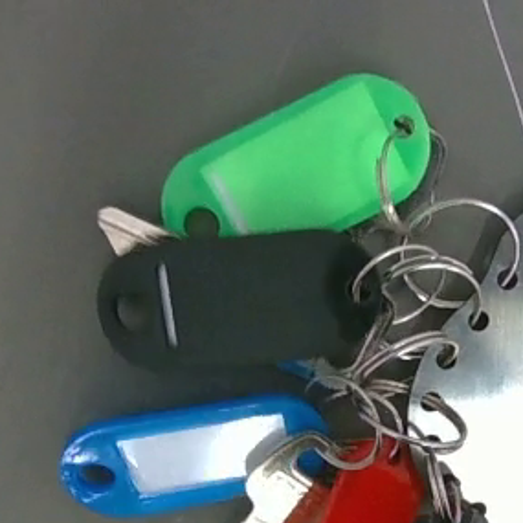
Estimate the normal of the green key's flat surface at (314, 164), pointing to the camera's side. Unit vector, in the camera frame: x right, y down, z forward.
[-0.03, 0.08, -1.00]

